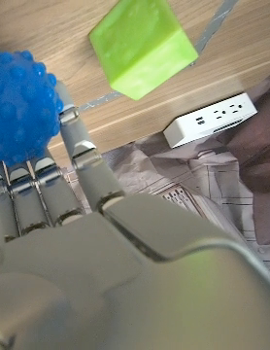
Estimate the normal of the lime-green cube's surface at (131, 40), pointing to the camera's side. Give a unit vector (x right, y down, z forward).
x=-0.35, y=-0.01, z=-0.94
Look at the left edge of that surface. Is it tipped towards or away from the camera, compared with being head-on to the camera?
Away from the camera.
